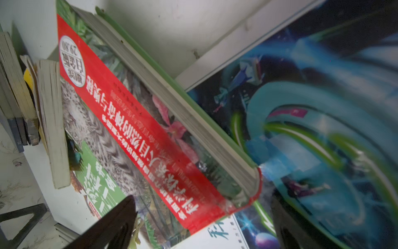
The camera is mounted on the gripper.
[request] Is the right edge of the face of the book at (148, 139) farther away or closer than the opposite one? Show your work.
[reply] Normal (right, down, forward): [-0.45, 0.29, -0.84]
Result: closer
